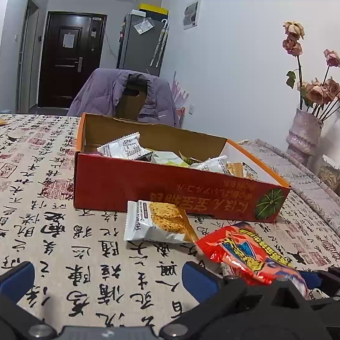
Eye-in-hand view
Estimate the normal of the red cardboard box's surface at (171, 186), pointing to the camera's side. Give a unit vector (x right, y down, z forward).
x=0.28, y=0.47, z=-0.84
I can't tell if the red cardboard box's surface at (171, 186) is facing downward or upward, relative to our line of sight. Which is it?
Down.
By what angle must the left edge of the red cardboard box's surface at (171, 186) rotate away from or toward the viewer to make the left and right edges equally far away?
Turn it 19° away from the viewer.
